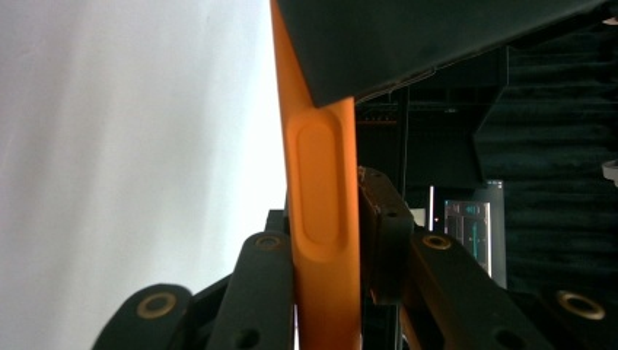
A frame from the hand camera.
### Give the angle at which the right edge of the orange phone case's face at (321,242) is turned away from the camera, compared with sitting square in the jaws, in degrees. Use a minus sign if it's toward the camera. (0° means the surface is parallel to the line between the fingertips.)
0

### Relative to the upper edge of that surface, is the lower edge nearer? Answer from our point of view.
Nope

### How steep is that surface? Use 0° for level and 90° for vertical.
72°

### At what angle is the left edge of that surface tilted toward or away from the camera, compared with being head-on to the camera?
Toward by 3°

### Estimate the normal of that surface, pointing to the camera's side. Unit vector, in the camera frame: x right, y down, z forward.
[0.01, 0.24, -0.97]

